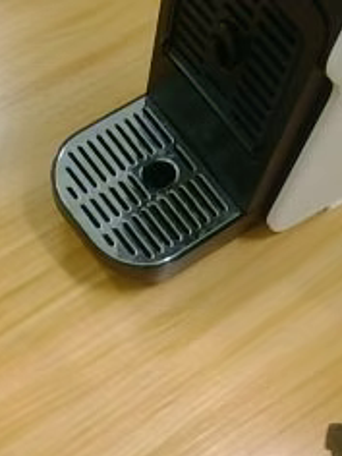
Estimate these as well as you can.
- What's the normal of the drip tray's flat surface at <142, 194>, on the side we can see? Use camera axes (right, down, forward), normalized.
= x=0.17, y=-0.54, z=-0.83
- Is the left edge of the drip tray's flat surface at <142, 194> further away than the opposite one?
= No
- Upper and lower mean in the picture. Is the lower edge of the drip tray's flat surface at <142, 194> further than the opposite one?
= No
